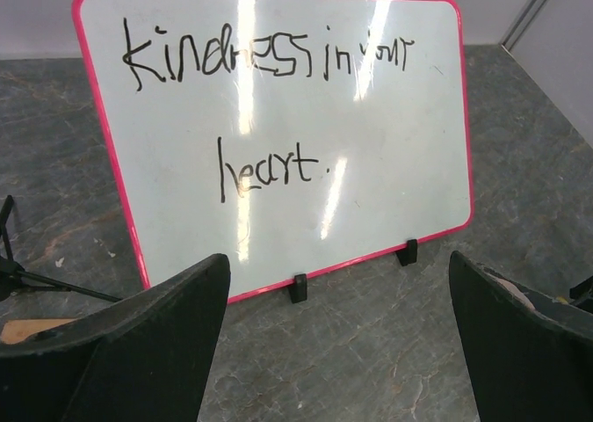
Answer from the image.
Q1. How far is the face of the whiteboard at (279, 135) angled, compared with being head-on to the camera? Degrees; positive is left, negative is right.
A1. -18

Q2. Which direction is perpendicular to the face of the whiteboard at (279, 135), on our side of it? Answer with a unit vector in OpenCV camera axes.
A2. [0.34, 0.13, -0.93]

